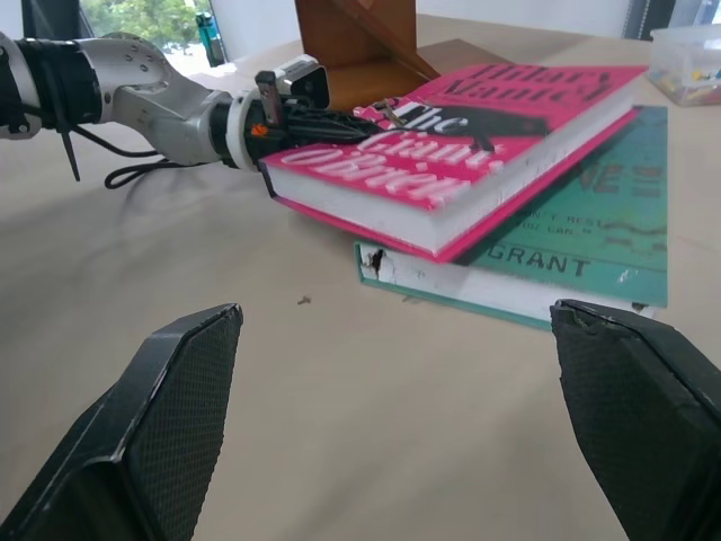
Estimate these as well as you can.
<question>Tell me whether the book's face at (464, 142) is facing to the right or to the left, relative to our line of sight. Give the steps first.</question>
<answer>Normal (right, down, forward): x=-0.19, y=-0.80, z=-0.57
Result: to the left</answer>
